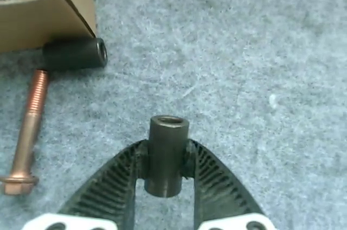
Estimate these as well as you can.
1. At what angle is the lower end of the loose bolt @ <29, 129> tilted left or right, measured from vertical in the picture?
12 degrees left
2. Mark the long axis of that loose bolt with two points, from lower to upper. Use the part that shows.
<16, 195> and <42, 70>
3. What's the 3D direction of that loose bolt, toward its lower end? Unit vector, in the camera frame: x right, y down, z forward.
x=-0.05, y=0.97, z=-0.22
